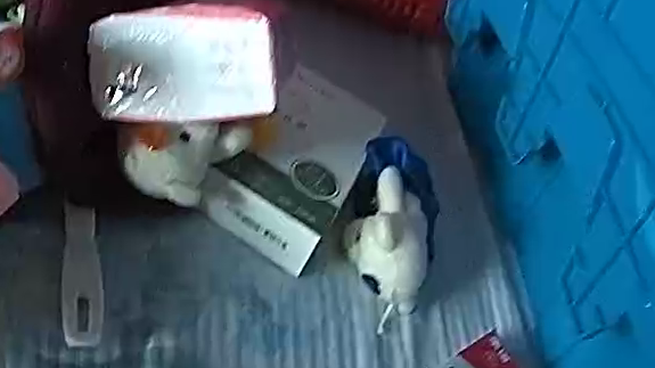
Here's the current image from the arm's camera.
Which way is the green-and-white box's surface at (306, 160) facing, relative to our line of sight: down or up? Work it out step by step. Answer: Normal (right, down, forward): [0.38, -0.69, -0.62]
Result: Up
